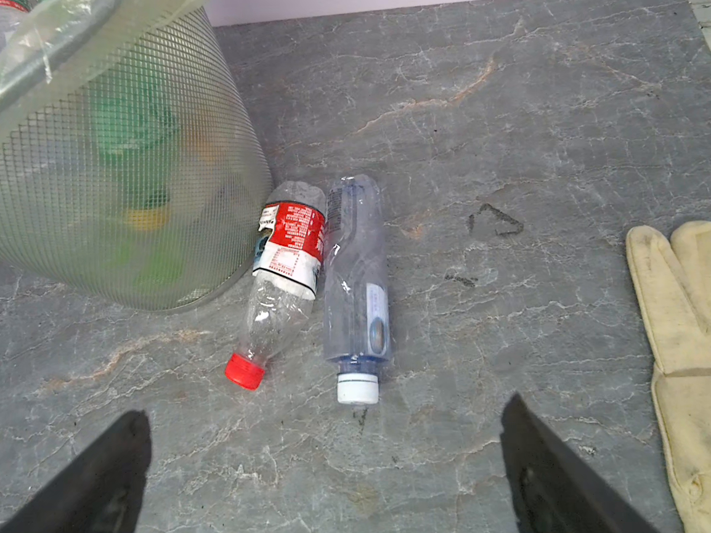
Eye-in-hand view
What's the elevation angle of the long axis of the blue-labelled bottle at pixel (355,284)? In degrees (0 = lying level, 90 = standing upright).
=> 3°.
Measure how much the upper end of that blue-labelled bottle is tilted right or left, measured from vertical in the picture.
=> Left by 1°.
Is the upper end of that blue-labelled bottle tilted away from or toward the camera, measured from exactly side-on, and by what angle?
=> Away from the camera by 15°.
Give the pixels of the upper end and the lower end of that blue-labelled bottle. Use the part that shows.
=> (354,175) and (356,404)
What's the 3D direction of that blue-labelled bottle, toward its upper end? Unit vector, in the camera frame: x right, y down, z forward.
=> (-0.01, -0.96, 0.29)
